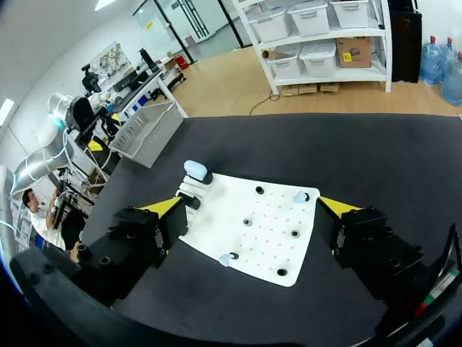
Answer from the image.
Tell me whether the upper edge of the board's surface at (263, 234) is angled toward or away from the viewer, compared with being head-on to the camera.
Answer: away
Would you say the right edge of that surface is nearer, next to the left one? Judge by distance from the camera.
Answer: yep
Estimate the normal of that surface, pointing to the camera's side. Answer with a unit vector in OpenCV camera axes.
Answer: [-0.47, -0.51, -0.72]
